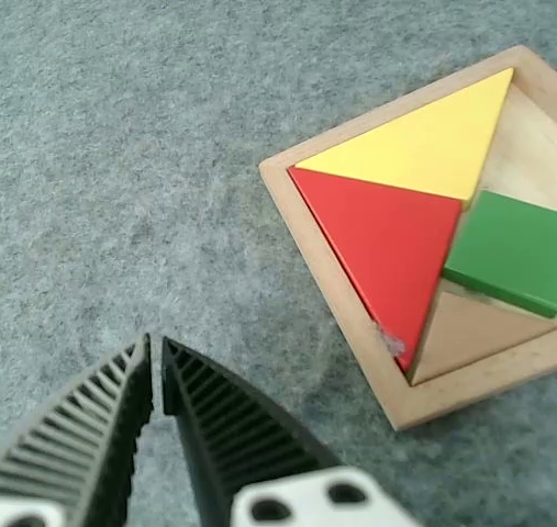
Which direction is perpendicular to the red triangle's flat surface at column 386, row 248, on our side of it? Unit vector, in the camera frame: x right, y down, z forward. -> (-0.16, -0.47, -0.87)
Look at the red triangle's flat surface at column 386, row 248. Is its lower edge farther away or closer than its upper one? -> Closer
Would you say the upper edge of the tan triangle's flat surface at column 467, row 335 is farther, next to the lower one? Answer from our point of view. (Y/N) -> Y
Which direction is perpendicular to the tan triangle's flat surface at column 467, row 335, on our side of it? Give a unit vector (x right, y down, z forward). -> (-0.14, -0.44, -0.89)
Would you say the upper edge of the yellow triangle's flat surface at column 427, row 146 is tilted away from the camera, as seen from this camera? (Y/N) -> Y
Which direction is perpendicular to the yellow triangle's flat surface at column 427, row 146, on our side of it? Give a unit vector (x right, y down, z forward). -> (-0.15, -0.48, -0.87)
